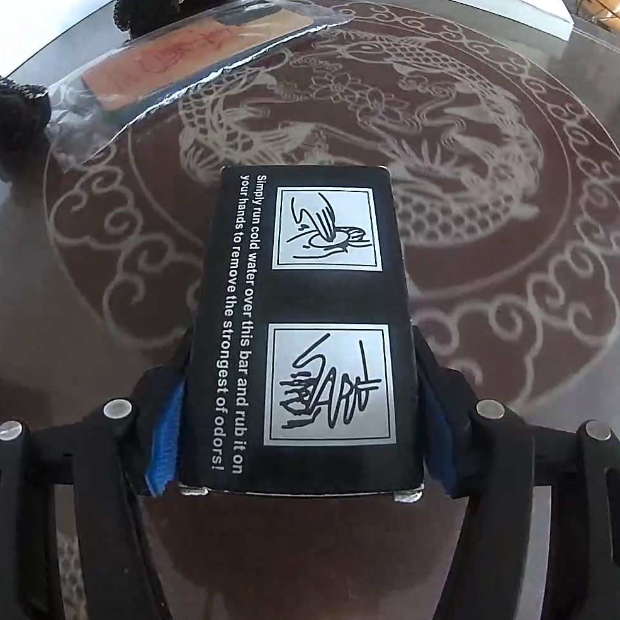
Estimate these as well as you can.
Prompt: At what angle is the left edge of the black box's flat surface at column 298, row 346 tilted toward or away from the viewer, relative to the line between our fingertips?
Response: 0 degrees

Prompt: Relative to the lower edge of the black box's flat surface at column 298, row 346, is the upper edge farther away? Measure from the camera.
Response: yes

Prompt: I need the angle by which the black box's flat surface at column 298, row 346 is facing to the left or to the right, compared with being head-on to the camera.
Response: 0 degrees

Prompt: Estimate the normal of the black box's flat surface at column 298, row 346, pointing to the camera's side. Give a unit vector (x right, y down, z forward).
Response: [0.02, -0.39, -0.92]

